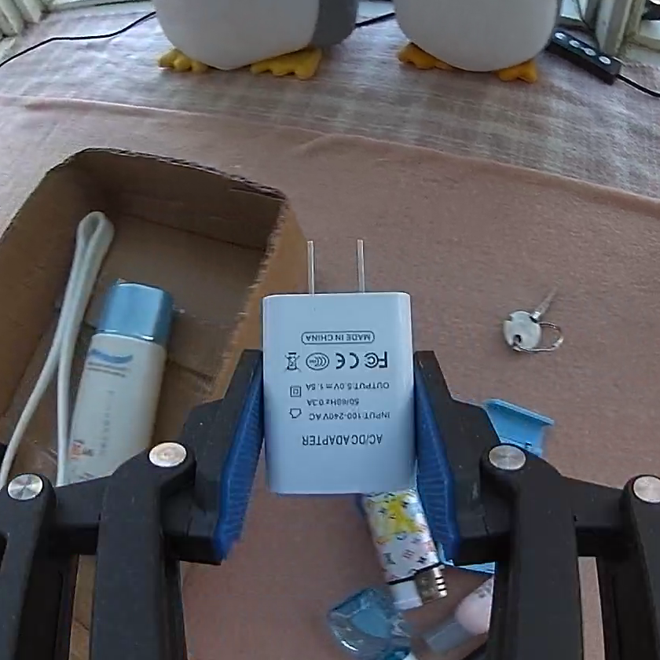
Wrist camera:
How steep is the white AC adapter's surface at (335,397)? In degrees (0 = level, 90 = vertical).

17 degrees

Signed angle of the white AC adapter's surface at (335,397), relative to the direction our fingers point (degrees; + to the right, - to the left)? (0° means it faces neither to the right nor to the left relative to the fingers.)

1

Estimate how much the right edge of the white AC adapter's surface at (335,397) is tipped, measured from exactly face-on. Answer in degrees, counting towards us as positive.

-1

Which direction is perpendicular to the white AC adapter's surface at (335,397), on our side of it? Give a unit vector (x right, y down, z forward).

x=0.01, y=-0.13, z=-0.99

